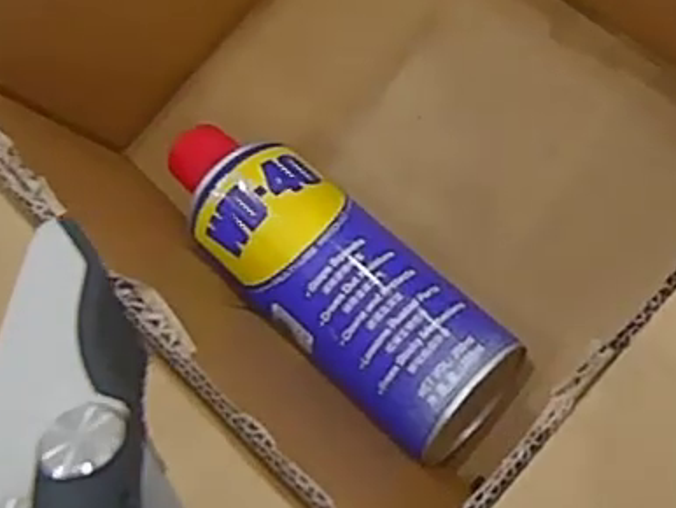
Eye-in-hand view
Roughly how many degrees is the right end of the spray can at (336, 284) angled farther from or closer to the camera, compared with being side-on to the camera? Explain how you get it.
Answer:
Ends: right (488, 424); left (179, 137)
Axis, left to right (right, down, forward): x=0.67, y=0.62, z=-0.41
Result: 24 degrees closer.
